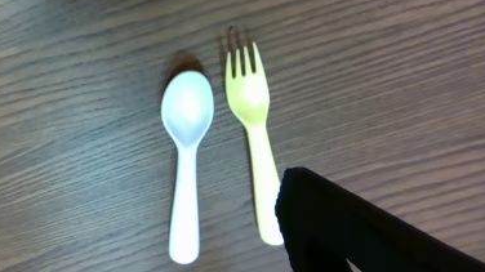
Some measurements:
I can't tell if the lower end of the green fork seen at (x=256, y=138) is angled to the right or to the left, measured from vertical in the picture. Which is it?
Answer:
To the right
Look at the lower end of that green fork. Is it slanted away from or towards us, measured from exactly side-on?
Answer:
Away from us
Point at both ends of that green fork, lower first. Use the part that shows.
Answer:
(x=275, y=245) and (x=239, y=43)
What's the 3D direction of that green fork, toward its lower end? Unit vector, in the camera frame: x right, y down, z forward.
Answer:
(0.12, 0.82, 0.56)
